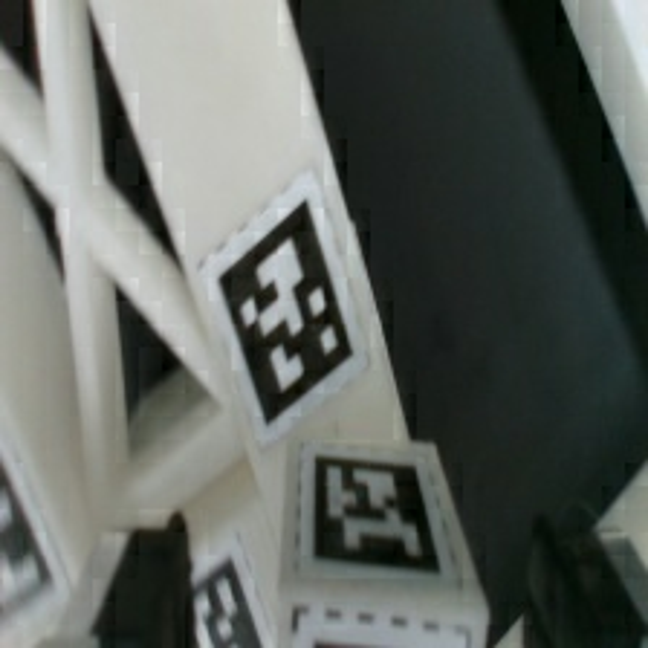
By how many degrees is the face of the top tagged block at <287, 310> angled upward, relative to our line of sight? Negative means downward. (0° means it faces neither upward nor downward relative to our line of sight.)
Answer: -15
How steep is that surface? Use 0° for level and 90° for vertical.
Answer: 3 degrees
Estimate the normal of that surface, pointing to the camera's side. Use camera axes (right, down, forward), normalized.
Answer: (0.00, 0.28, -0.96)
